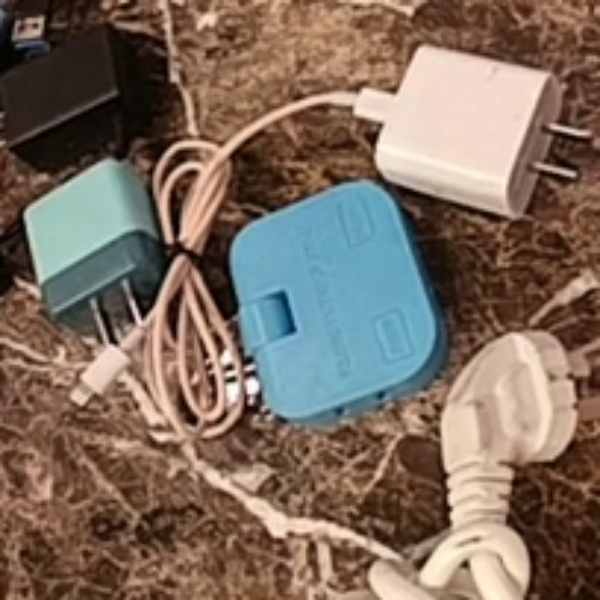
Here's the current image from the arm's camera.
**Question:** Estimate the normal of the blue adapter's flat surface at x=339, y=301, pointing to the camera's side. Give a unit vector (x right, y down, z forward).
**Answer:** (-0.37, -0.27, -0.89)

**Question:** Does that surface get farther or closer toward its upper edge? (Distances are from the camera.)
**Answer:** Farther

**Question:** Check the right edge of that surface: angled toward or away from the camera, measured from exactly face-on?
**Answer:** Toward

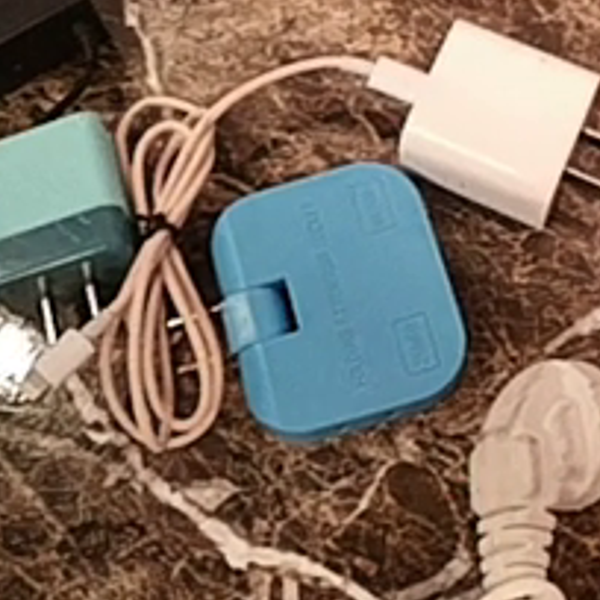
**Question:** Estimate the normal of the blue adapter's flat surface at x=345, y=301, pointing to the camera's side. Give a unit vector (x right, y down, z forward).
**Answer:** (-0.10, -0.30, -0.95)

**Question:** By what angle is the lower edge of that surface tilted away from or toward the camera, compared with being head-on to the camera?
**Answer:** 18° toward

